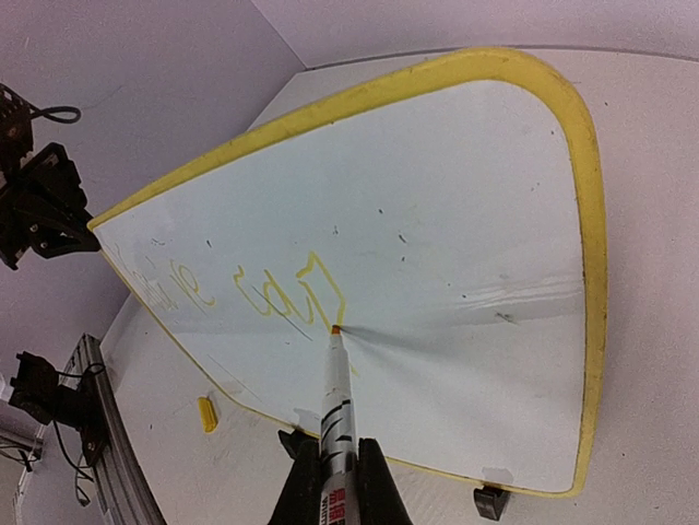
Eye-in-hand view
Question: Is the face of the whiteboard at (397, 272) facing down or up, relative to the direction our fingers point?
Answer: down

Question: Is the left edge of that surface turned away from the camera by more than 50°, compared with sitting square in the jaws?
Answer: no

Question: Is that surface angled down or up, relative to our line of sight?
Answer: down

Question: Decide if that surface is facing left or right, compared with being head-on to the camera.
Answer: left

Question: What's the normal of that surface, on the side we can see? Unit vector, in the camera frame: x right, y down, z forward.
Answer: [-0.47, 0.65, -0.60]

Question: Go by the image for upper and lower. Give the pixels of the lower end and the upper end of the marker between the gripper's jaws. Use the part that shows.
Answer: (340, 524) and (336, 325)

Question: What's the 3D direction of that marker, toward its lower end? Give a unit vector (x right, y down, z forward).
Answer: [0.04, 0.38, -0.93]

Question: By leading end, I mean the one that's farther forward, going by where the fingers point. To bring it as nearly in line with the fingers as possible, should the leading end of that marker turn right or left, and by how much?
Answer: turn it right by 1°

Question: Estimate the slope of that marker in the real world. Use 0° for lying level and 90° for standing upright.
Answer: 26°

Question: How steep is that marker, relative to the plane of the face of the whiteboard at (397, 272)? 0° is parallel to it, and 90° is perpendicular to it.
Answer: 51°

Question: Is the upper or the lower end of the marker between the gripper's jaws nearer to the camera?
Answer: lower

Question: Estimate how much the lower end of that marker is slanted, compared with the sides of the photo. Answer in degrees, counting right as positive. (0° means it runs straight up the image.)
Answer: 1

